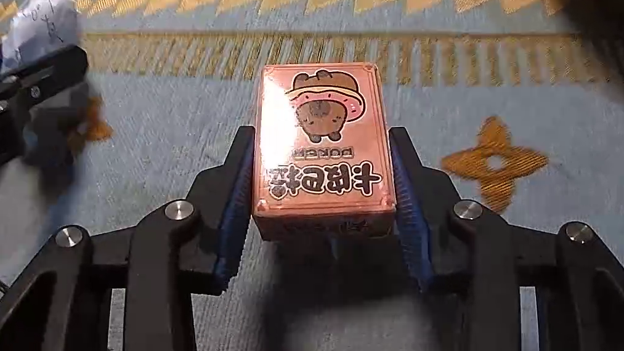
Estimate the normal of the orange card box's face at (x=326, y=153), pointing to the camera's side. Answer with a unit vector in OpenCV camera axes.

[-0.05, -0.39, -0.92]

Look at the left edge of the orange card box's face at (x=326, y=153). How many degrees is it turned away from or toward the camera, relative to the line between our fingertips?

Away from the camera by 3 degrees.

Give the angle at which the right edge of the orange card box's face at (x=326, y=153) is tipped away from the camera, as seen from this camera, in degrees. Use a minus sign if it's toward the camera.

-1

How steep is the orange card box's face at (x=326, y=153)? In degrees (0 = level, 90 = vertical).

6 degrees.

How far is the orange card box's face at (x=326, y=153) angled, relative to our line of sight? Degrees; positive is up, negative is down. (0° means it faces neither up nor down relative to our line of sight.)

26

